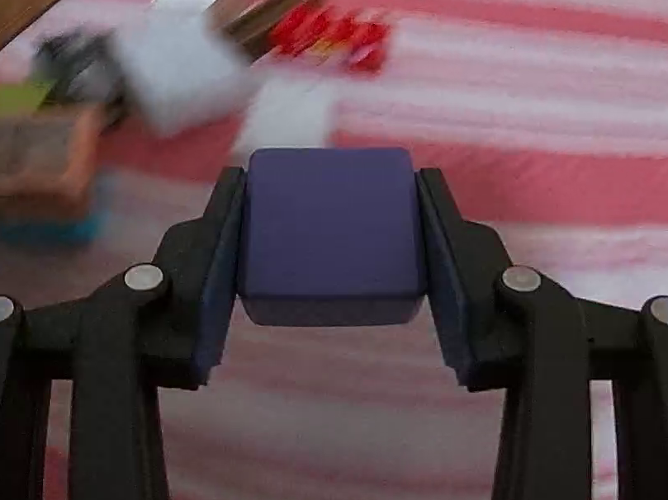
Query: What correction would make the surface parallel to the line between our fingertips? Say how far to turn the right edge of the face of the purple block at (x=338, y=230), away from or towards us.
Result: 0 degrees.
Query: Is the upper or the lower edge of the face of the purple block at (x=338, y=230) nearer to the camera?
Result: The lower edge.
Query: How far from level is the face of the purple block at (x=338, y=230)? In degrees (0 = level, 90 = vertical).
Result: 17 degrees.
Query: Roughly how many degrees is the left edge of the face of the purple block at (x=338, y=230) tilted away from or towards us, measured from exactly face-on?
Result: Towards us by 1 degree.
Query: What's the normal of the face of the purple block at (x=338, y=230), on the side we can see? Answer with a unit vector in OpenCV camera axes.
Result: x=0.01, y=-0.33, z=-0.94
